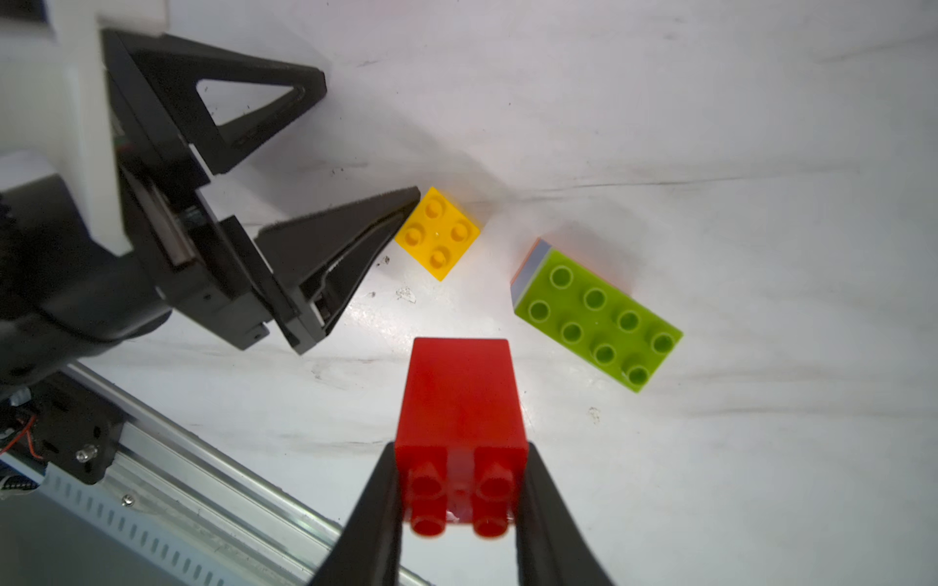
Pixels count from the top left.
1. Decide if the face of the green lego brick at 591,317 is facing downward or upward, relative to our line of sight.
Down.
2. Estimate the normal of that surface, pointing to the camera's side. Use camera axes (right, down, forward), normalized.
[-0.08, 0.21, -0.97]
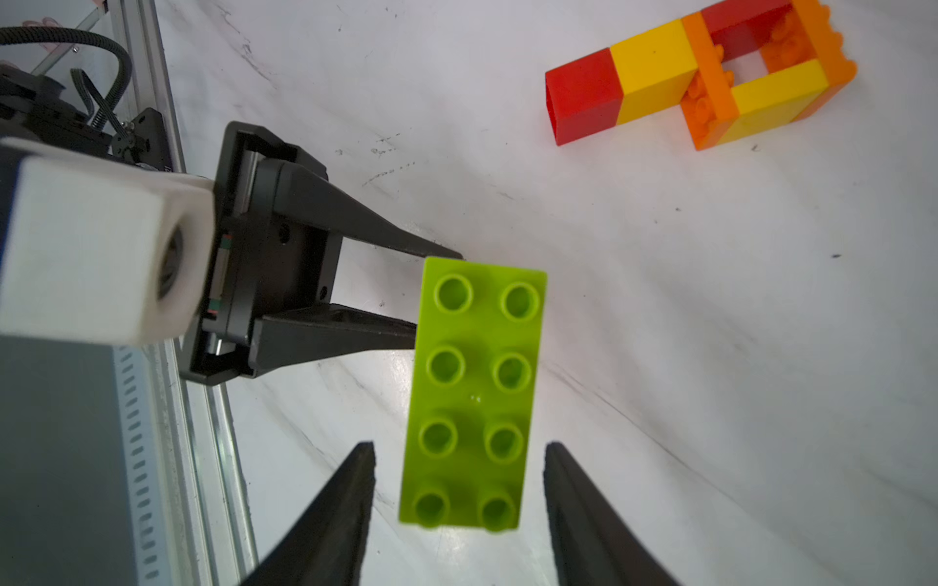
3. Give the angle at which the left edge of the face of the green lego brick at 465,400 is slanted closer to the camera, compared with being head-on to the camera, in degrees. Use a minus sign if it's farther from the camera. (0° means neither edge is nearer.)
1
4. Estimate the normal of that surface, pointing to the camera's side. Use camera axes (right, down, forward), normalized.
[0.03, 0.02, -1.00]
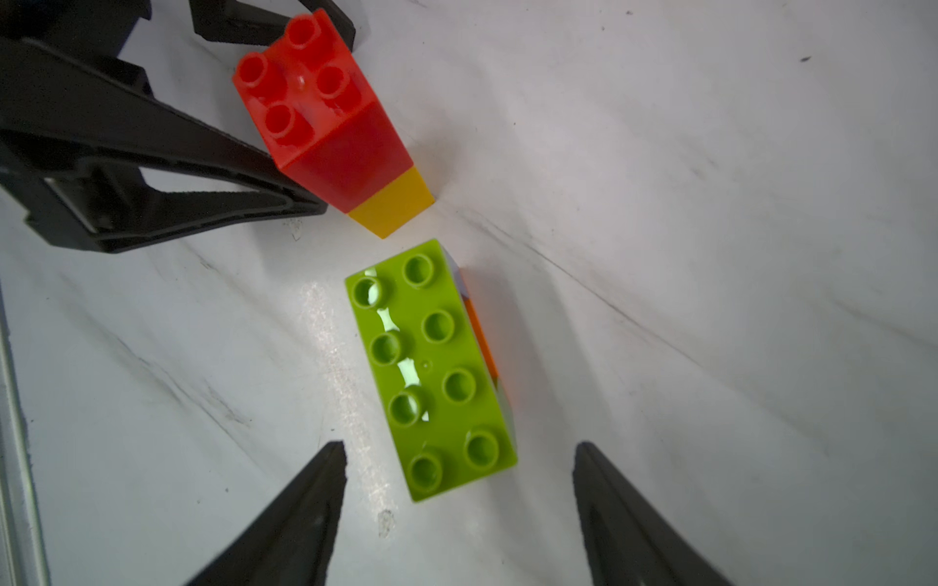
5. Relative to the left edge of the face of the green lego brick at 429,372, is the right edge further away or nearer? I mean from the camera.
Nearer.
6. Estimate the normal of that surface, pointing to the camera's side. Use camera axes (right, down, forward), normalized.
[-0.09, -0.12, -0.99]
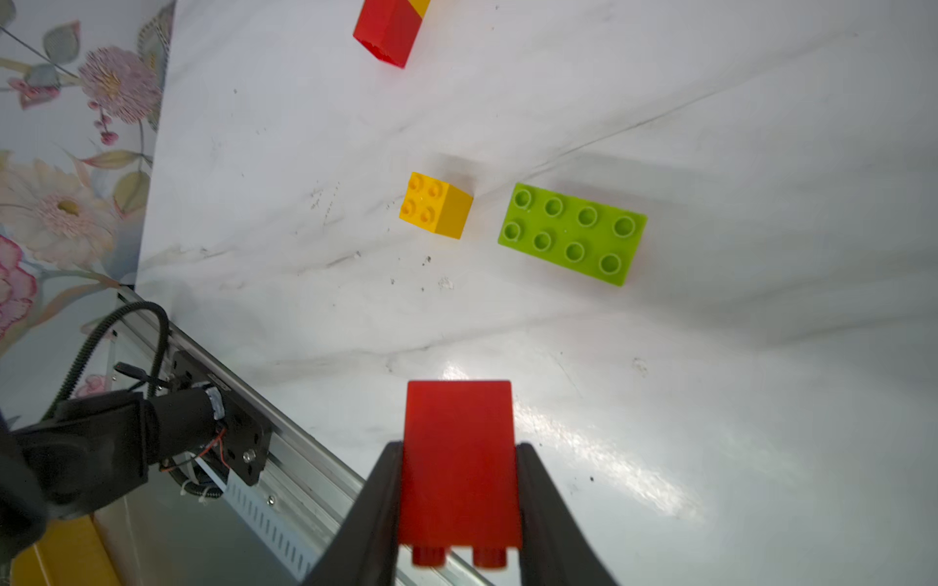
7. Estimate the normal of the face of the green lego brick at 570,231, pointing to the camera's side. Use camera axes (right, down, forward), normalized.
[-0.41, 0.02, -0.91]
